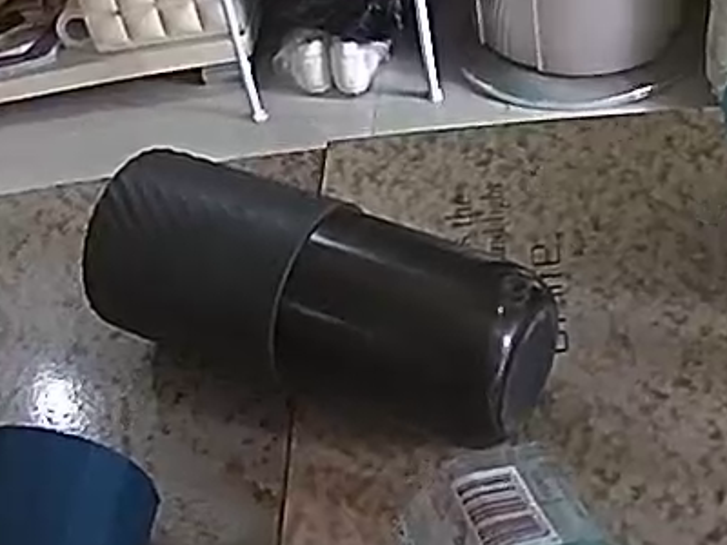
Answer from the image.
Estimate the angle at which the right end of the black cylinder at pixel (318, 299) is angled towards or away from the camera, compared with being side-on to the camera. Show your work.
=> Ends: right (547, 379); left (90, 220)
Axis, left to right (right, down, forward): [0.87, 0.29, -0.39]
Result: towards by 26 deg
